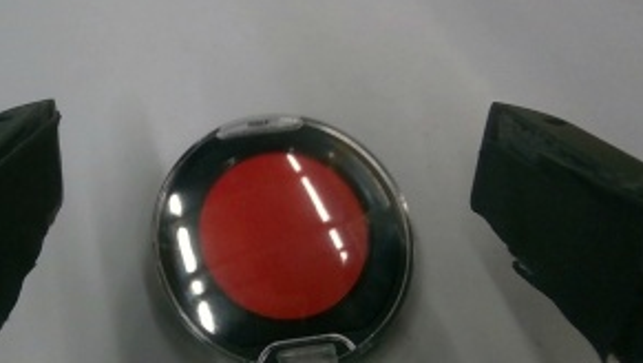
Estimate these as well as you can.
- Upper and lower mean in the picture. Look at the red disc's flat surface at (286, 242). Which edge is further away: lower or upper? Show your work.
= Normal (right, down, forward): (0.11, -0.40, -0.91)
Result: The upper edge.
